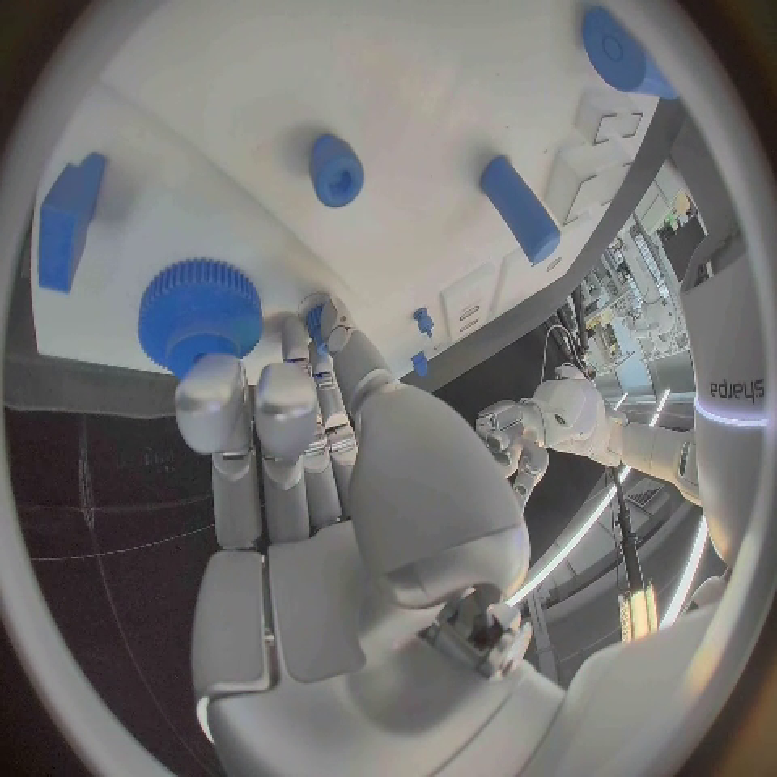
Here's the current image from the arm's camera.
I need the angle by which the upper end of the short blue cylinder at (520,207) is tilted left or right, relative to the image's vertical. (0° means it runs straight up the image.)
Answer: Left by 37°.
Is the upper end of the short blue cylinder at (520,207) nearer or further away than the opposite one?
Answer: Further away.
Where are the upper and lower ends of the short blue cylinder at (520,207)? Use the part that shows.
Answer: (485,166) and (551,253)
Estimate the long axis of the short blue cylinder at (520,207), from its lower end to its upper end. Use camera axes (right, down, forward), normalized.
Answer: x=-0.44, y=-0.88, z=0.19
